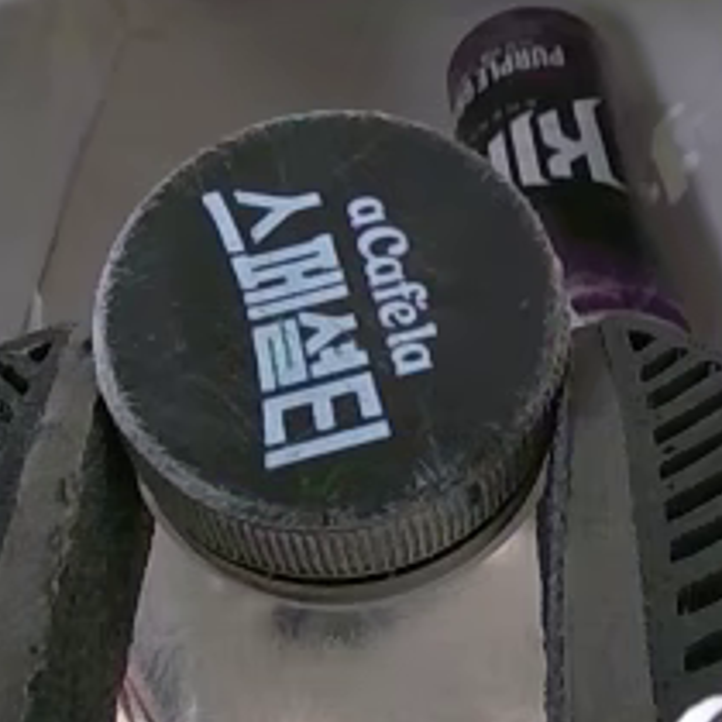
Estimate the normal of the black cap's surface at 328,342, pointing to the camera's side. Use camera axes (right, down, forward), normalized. x=-0.08, y=-0.46, z=-0.88
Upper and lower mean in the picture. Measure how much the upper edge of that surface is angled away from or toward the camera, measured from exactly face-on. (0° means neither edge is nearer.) away from the camera by 28 deg
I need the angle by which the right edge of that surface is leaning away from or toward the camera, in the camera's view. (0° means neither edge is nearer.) toward the camera by 6 deg
